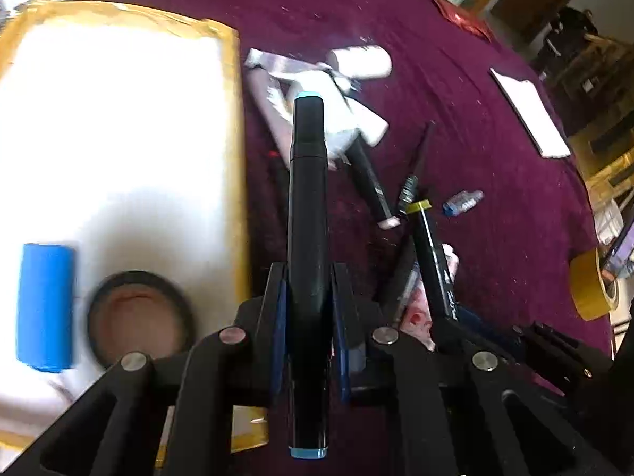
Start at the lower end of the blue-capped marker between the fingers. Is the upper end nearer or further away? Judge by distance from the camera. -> Further away
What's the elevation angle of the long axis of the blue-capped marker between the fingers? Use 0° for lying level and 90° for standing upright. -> 3°
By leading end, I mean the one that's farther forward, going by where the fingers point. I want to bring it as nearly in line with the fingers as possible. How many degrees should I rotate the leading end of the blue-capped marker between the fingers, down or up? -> Turn it 47° down
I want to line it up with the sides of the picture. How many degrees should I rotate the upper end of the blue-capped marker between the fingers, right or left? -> Turn it 1° right
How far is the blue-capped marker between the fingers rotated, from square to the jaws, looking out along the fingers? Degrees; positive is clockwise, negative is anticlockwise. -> -1
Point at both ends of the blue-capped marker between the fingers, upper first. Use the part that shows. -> (306, 92) and (311, 459)
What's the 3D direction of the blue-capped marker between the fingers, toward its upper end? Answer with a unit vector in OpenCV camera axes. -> (-0.02, -0.95, 0.31)
